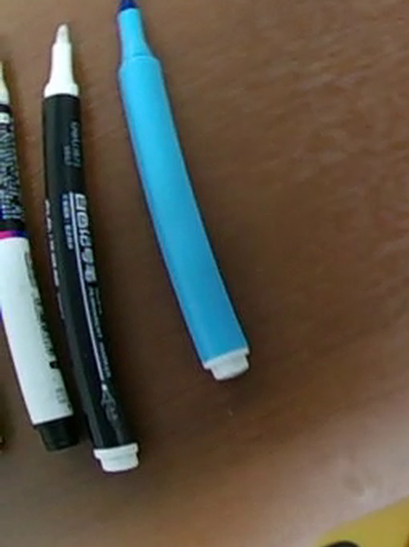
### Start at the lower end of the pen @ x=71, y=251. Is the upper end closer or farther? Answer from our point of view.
Farther

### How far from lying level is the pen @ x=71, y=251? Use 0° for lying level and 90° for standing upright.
0°

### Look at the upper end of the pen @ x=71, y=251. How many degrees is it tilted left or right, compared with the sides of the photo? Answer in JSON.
{"direction": "left", "degrees": 7}

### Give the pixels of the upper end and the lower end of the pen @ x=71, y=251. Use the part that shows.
x=64, y=26 and x=119, y=471

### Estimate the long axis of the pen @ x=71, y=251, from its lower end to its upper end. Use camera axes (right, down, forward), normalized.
[-0.16, -0.98, 0.11]

